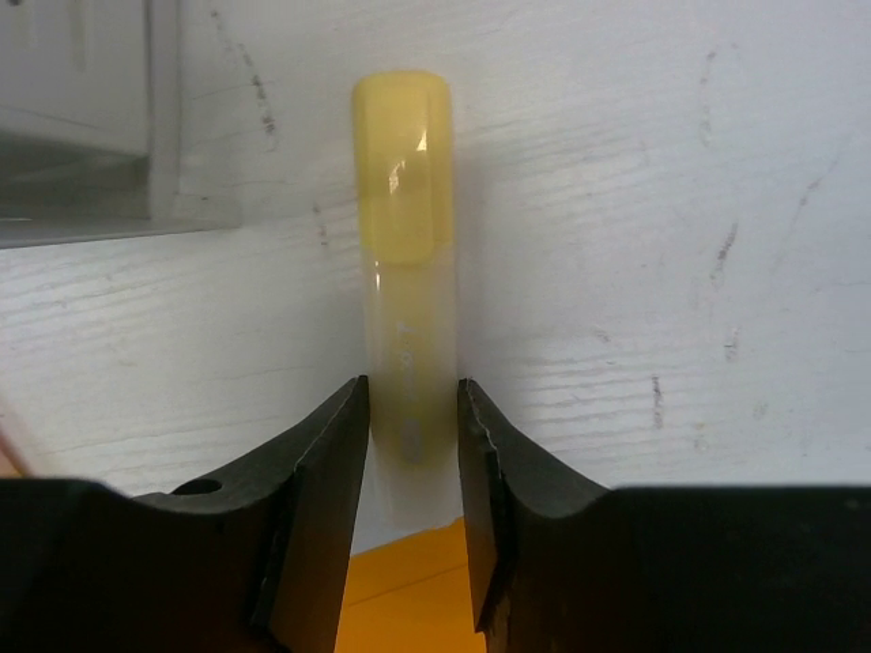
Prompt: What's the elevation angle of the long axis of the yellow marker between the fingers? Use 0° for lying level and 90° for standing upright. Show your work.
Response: Ends: lower (416,527); upper (405,72)
Axis, upper to lower (right, down, forward): [0.01, 0.97, 0.22]
Up: [-0.06, 0.18, -0.98]
Result: 2°.

